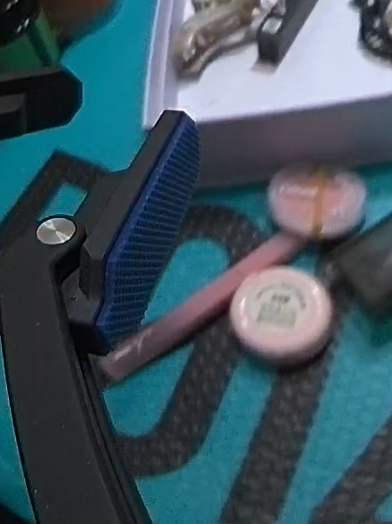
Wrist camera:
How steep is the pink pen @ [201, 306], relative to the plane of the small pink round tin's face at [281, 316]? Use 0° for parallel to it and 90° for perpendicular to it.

3°

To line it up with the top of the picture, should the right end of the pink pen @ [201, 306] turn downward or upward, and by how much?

turn it down by 38°

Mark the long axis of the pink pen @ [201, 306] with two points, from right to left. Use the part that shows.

[297, 227] and [103, 379]

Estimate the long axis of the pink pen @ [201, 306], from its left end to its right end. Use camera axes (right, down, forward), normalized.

(0.77, -0.63, 0.03)

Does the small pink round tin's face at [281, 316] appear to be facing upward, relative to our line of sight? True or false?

true

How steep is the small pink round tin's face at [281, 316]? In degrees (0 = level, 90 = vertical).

1°

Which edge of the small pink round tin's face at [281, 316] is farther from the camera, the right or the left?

left

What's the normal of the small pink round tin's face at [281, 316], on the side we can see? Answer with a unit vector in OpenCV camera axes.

(-0.25, -0.42, -0.87)

